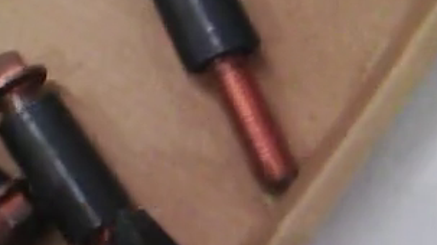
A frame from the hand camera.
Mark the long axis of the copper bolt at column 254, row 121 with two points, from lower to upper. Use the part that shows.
column 284, row 189 and column 225, row 56
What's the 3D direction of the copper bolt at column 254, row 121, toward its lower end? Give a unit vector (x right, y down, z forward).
x=0.37, y=0.93, z=0.04
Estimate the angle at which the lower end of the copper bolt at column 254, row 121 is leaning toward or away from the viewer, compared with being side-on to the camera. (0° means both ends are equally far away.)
3 deg away from the viewer
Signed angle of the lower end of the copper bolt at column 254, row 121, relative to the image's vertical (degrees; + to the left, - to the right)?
-24
